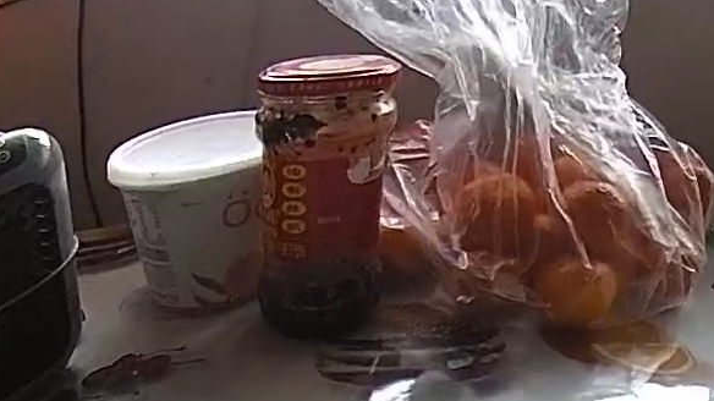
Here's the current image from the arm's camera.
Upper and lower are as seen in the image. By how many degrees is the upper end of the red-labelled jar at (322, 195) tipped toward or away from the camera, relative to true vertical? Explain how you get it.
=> Ends: upper (334, 55); lower (321, 337)
Axis, lower to upper (right, down, forward): x=0.01, y=-0.94, z=-0.35
Up: x=-0.02, y=-0.93, z=-0.35
Result: 0°.
